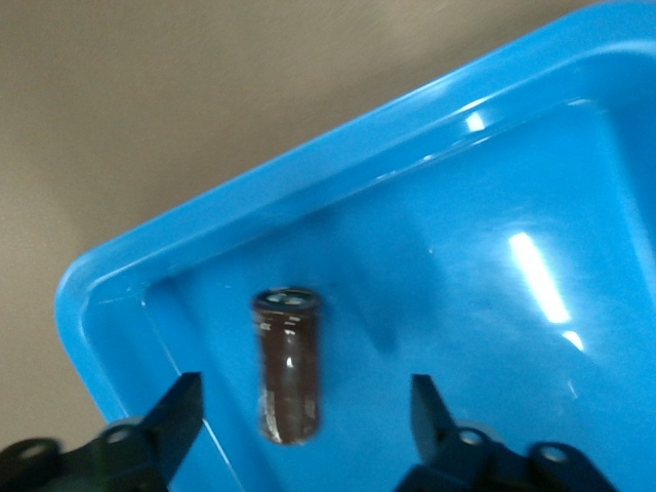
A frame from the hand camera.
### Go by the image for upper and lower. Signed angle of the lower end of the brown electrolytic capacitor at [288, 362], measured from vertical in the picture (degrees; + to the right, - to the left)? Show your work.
Ends: lower [295, 443]; upper [282, 288]
Result: 4

